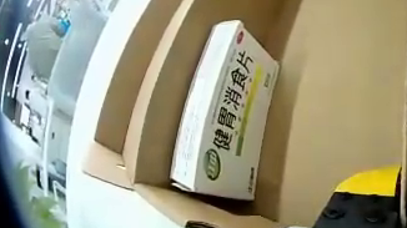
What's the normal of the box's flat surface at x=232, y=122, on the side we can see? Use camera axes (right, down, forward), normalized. [0.61, 0.13, -0.78]
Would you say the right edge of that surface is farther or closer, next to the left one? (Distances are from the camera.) Farther
